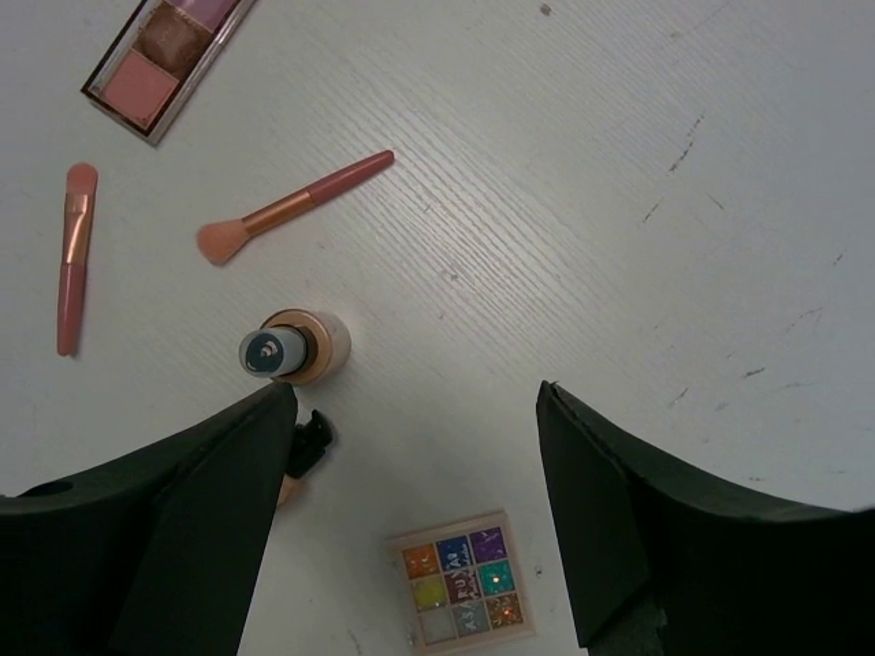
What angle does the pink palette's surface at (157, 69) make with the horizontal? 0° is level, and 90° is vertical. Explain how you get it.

Normal (right, down, forward): (-0.05, -0.02, -1.00)
Up: (0.00, 0.00, -1.00)
Result: 3 deg

